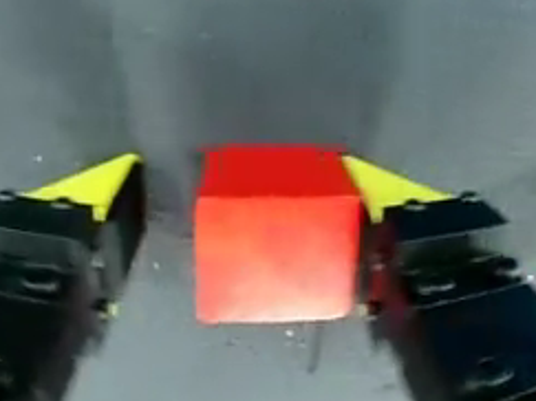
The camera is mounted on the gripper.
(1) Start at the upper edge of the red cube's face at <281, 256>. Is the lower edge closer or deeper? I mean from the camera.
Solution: deeper
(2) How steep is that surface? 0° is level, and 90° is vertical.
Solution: 5 degrees
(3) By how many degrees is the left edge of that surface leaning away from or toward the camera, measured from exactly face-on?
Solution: 7 degrees toward
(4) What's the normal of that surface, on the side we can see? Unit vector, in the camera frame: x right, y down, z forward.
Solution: x=0.08, y=0.37, z=-0.93
